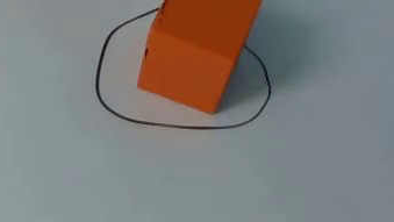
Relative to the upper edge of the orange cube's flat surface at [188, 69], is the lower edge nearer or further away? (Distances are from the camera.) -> further away
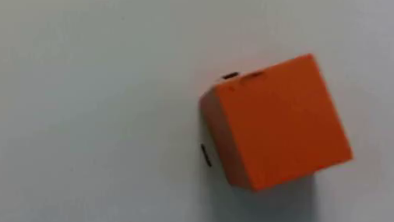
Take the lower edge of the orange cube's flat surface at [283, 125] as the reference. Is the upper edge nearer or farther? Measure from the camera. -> farther
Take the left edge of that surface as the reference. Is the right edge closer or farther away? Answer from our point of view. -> farther away
